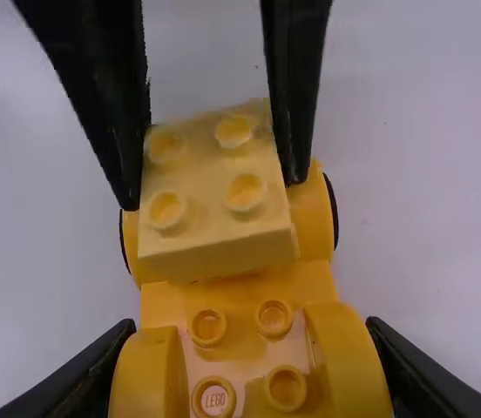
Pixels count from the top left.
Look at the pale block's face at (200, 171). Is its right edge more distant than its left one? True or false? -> False.
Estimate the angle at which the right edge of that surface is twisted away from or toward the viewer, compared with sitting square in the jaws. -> Toward by 8 degrees.
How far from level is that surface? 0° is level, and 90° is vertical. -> 9 degrees.
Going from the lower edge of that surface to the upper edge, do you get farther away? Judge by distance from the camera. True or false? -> True.
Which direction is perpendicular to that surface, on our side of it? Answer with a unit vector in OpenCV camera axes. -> [-0.18, -0.42, -0.89]
